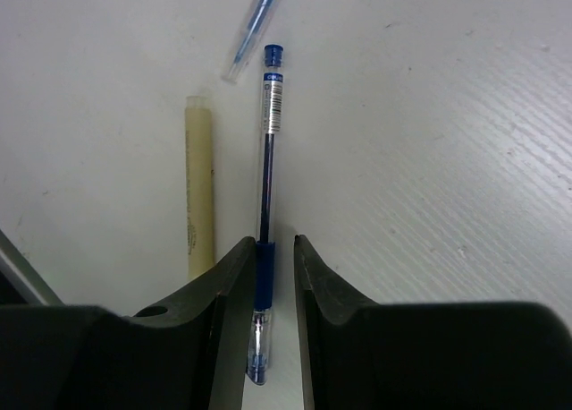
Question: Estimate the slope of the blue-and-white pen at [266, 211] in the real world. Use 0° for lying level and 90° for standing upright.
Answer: 4°.

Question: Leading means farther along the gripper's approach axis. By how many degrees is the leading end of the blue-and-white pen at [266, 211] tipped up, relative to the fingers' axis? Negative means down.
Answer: 42

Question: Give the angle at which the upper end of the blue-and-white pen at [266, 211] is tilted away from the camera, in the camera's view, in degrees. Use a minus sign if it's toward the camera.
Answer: -5

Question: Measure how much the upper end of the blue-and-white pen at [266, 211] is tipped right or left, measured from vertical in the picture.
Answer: 2° right.

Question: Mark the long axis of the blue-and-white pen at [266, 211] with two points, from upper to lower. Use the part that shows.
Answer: [273, 44] and [259, 384]

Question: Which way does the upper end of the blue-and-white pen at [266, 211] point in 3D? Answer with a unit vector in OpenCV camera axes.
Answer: x=0.05, y=-1.00, z=-0.05

